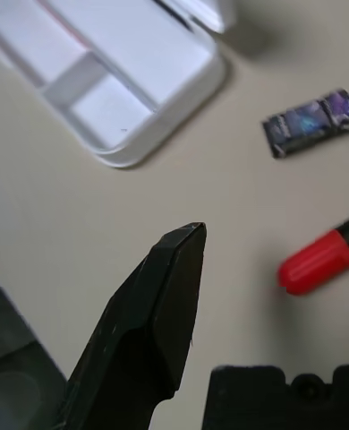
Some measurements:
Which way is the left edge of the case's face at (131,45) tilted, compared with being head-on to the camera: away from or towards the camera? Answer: away from the camera
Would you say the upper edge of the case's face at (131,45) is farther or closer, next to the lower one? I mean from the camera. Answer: farther
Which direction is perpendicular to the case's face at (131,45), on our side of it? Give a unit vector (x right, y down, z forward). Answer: x=-0.42, y=-0.22, z=-0.88
